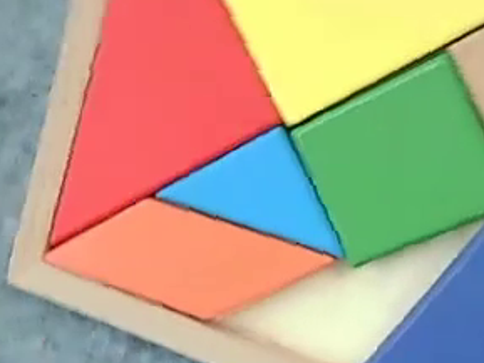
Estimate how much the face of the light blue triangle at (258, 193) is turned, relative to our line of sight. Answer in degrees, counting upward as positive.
-5
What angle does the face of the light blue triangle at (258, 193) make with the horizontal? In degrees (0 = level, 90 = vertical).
1°.
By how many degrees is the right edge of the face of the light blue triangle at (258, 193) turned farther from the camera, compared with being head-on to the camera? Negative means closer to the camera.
-11
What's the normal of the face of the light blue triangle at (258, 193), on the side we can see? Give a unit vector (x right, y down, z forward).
[-0.21, 0.07, -0.98]
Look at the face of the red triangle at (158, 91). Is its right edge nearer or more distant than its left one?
Nearer.
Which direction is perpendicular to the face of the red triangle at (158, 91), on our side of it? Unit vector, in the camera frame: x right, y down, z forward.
[-0.22, 0.06, -0.97]
